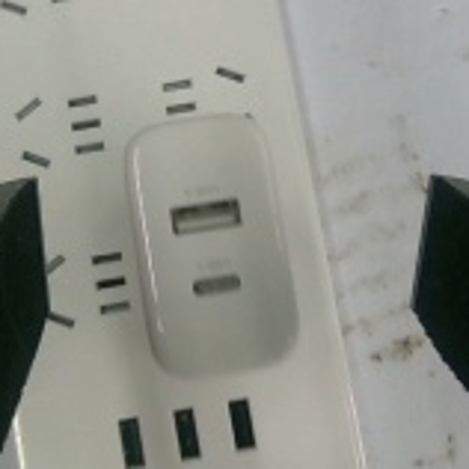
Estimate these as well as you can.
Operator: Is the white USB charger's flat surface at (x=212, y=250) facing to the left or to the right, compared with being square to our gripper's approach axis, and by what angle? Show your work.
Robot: Normal (right, down, forward): x=0.06, y=-0.13, z=-0.99
Fingers: x=-0.08, y=-0.27, z=0.96
Result: 2° to the left
